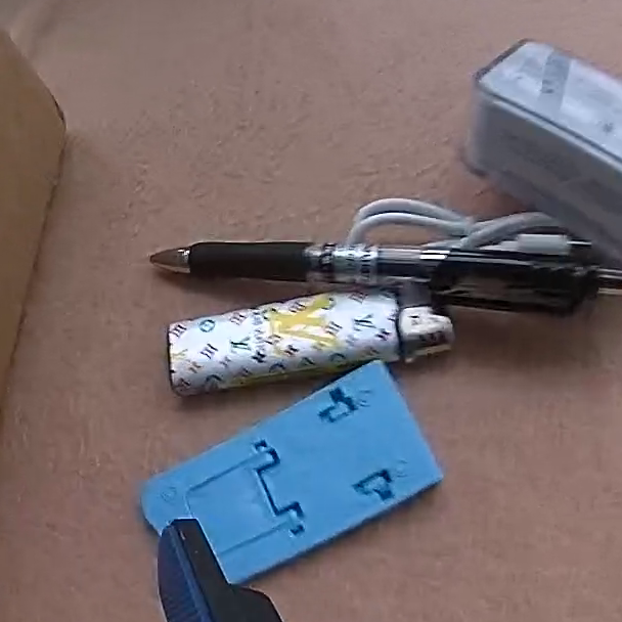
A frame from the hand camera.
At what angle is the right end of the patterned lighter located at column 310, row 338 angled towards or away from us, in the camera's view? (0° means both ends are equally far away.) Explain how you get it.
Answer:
Ends: right column 451, row 315; left column 167, row 361
Axis, left to right (right, down, forward): (0.99, -0.17, -0.01)
Result: towards by 1 deg
